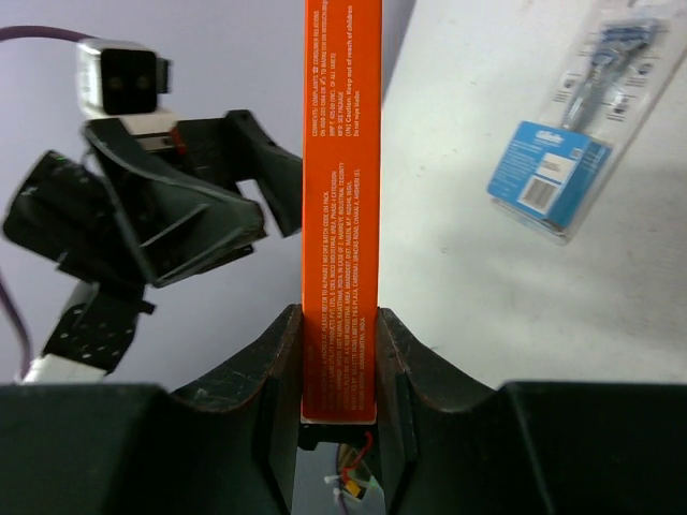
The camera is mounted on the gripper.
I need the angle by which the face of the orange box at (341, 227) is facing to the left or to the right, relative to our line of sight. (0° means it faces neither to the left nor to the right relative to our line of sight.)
1° right
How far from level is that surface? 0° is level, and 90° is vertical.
68°
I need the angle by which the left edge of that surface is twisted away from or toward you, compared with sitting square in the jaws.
1° toward
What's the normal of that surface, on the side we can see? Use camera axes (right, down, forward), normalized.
[0.02, 0.04, -1.00]
